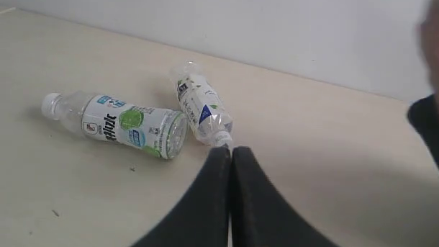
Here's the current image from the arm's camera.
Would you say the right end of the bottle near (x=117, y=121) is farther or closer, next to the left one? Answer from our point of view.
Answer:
Closer.
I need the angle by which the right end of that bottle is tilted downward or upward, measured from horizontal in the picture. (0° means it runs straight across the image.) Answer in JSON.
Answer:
{"direction": "down", "degrees": 16}
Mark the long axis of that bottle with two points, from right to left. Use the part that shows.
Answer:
(x=183, y=140) and (x=42, y=100)
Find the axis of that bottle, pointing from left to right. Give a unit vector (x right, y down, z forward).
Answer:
(0.93, 0.25, -0.28)
